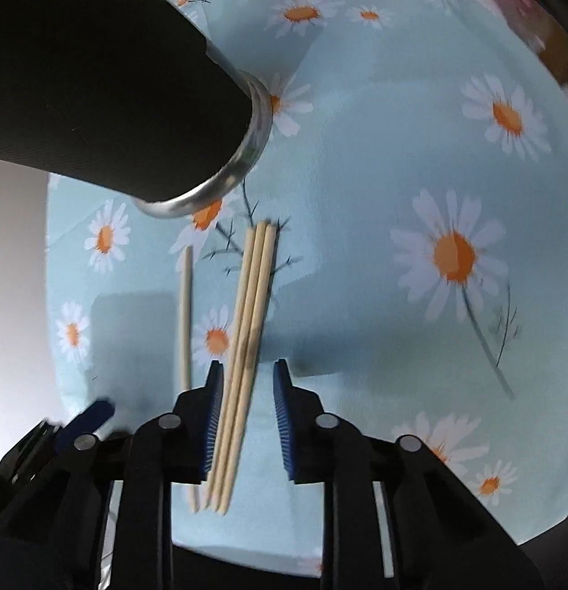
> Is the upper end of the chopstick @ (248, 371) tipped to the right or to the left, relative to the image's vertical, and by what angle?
10 degrees to the right
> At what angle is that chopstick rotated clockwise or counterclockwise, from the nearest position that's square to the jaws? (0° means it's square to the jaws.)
9 degrees clockwise
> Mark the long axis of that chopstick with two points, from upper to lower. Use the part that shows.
(271, 225) and (223, 514)
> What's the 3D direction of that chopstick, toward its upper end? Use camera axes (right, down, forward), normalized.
x=0.16, y=-0.99, z=-0.06
